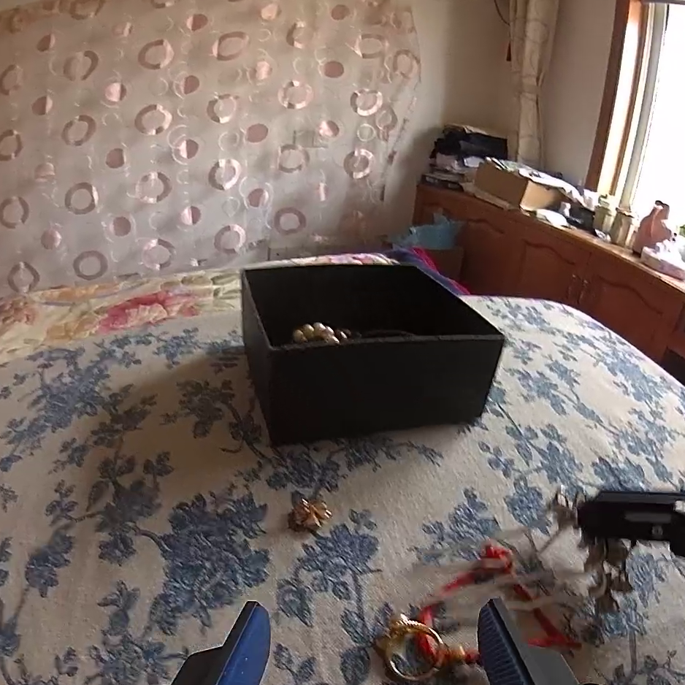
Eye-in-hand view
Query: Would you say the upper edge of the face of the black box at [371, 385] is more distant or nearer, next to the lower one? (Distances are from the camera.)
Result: nearer
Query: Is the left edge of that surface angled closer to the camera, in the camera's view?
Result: yes
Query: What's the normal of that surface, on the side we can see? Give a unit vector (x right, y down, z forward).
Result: [0.29, 0.45, -0.85]
